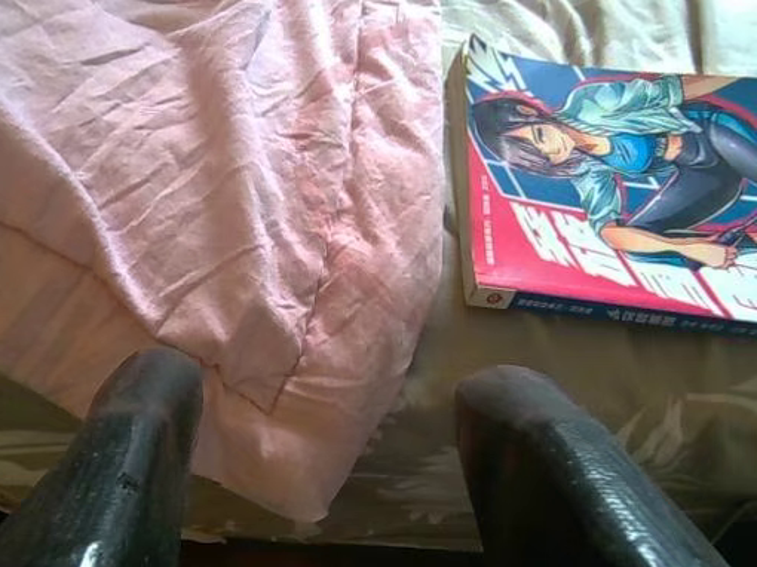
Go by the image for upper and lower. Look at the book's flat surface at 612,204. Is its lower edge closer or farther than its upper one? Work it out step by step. Normal (right, down, forward): x=0.23, y=-0.53, z=-0.82
Result: Closer.
